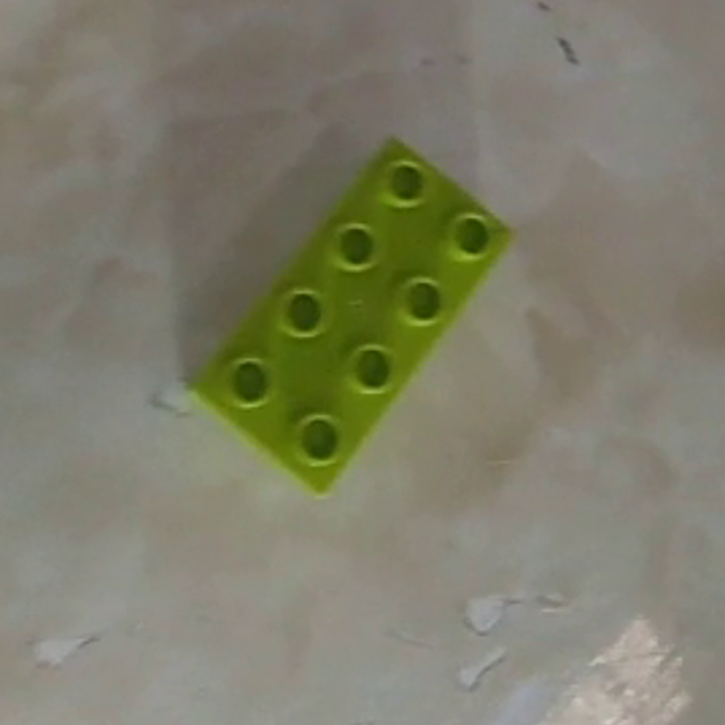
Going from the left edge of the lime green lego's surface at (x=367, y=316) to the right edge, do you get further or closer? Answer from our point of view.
Further.
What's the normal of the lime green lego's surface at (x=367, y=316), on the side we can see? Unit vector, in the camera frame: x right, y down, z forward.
[0.24, -0.07, -0.97]
